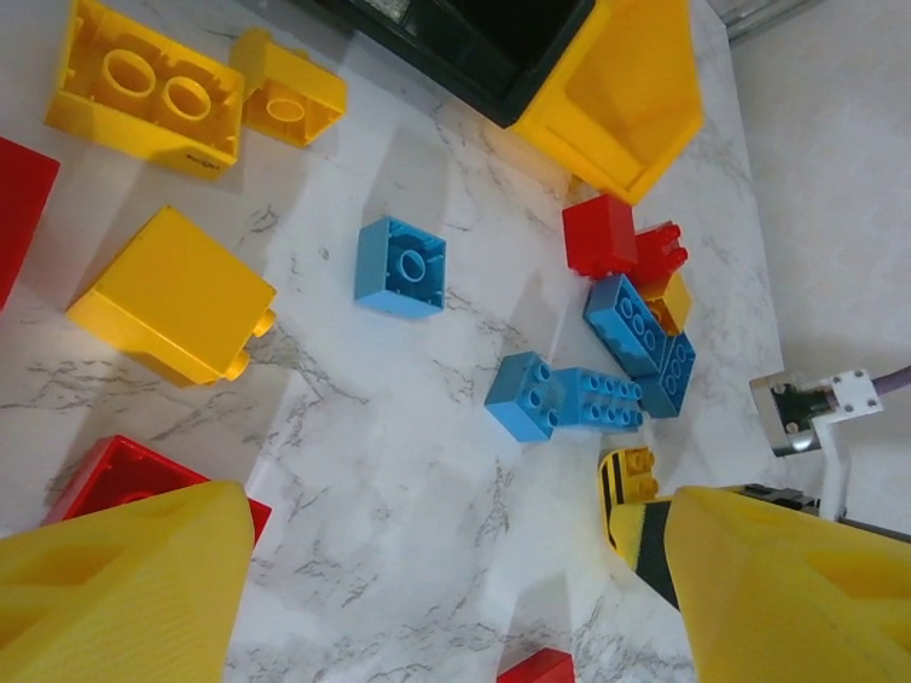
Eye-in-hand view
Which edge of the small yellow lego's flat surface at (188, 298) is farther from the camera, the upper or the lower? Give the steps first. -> Normal (right, down, forward): (0.70, -0.16, -0.70)
Result: The upper edge
